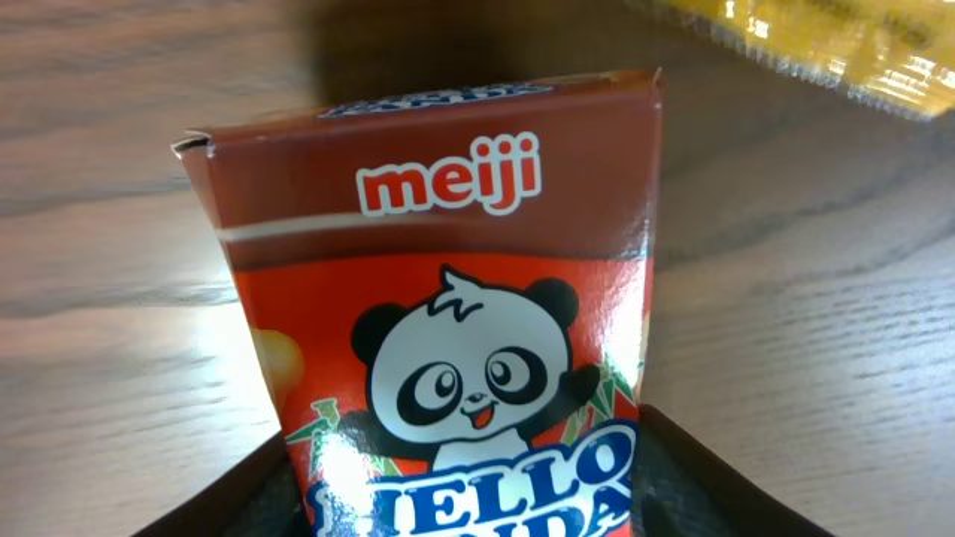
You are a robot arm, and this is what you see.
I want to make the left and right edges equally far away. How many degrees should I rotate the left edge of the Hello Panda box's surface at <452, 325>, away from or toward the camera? turn it away from the camera by 3°
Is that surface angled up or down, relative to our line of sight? down
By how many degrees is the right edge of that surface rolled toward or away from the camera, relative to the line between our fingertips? away by 6°
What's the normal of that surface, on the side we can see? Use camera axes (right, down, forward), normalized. x=0.10, y=0.27, z=-0.96
